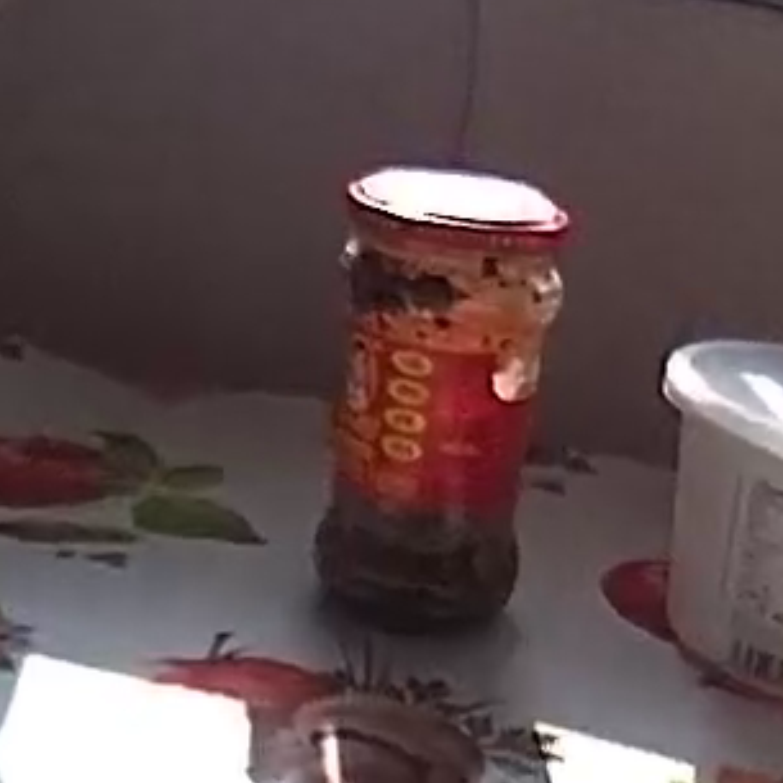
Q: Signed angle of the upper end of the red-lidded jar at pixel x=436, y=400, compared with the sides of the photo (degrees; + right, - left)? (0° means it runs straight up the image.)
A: 8
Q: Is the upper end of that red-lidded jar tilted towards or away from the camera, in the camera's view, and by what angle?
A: 19° towards the camera
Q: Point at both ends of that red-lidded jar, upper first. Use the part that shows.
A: x=468, y=172 and x=400, y=628
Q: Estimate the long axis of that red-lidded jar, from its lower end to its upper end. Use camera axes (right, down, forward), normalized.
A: (0.14, -0.94, -0.32)
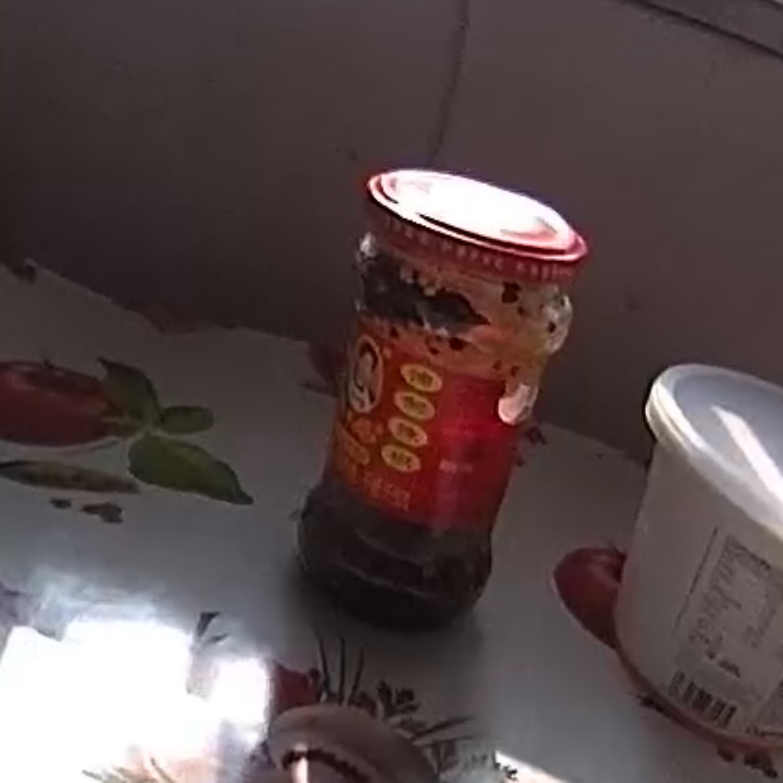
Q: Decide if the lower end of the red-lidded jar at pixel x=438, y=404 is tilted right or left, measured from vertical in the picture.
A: left
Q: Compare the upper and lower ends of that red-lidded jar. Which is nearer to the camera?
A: the upper end
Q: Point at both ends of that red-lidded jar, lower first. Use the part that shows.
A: x=378, y=623 and x=486, y=183
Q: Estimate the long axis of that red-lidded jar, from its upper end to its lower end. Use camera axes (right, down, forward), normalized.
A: (-0.22, 0.87, 0.43)
